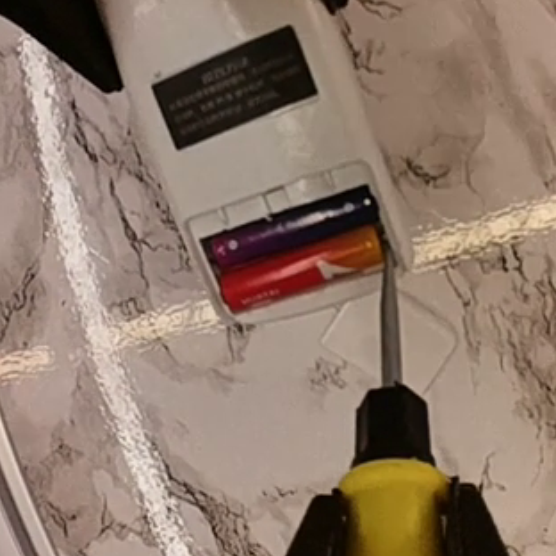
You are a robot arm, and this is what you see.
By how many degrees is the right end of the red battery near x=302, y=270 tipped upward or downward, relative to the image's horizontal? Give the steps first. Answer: Ends: right x=380, y=242; left x=223, y=298
Result: 20 degrees up
